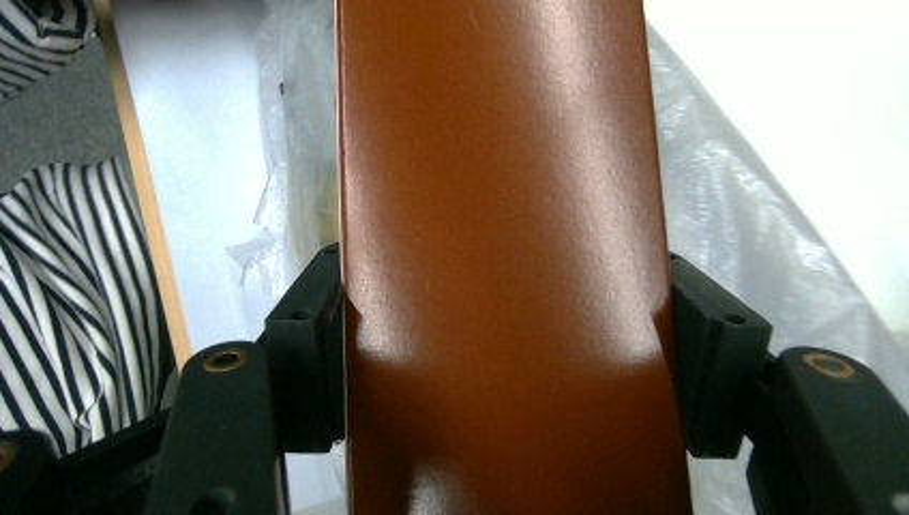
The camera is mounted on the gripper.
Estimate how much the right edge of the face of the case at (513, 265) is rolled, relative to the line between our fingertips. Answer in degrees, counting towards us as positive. 2
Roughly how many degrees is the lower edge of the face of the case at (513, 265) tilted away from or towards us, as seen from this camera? towards by 5 degrees
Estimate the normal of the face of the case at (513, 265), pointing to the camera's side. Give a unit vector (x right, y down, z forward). x=-0.03, y=-0.10, z=-0.99
